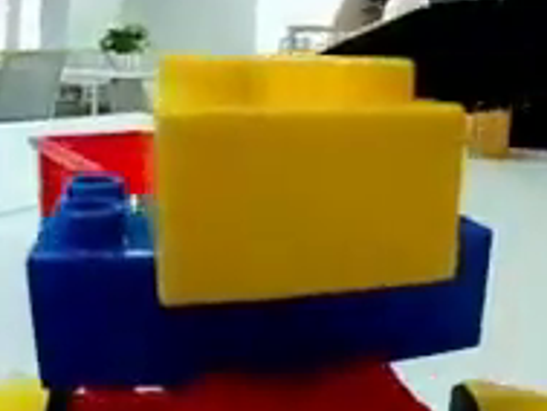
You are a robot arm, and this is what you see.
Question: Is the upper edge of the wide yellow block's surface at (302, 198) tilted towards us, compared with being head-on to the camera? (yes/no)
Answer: yes

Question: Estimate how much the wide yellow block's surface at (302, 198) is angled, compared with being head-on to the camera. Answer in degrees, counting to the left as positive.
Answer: -16

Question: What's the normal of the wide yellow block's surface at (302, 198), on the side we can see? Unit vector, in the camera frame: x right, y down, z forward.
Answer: [0.22, 0.26, -0.94]

